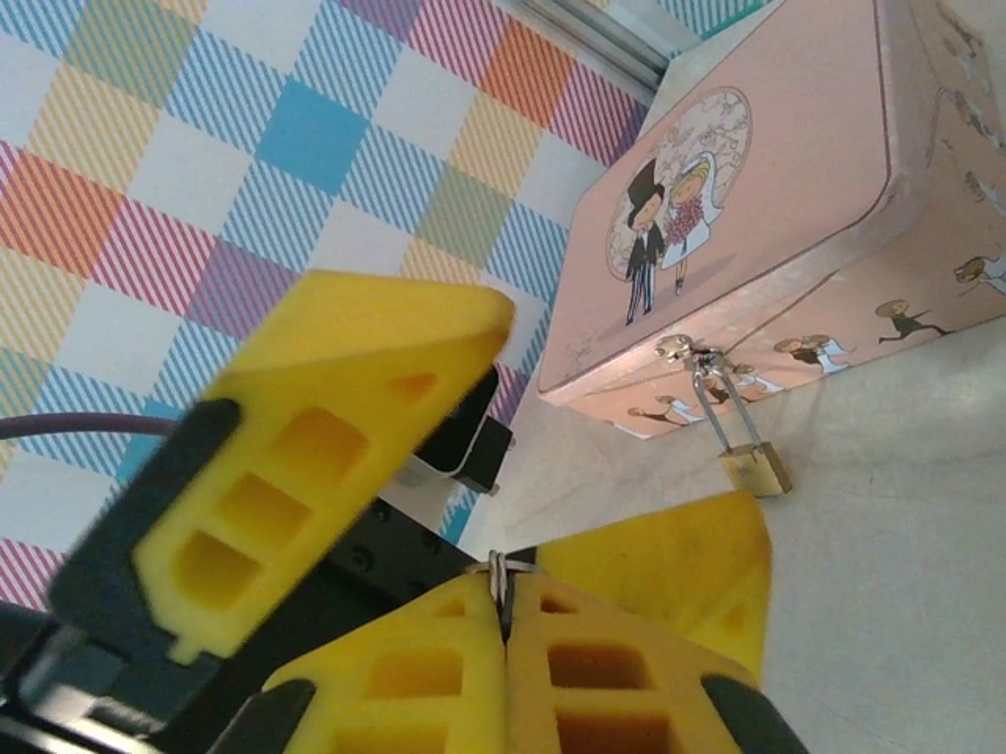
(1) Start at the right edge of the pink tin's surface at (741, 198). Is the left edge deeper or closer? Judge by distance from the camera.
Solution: Deeper.
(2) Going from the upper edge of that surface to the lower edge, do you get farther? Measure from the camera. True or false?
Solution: False.
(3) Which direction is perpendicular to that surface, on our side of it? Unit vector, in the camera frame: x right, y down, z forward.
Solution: (-0.86, -0.36, -0.35)
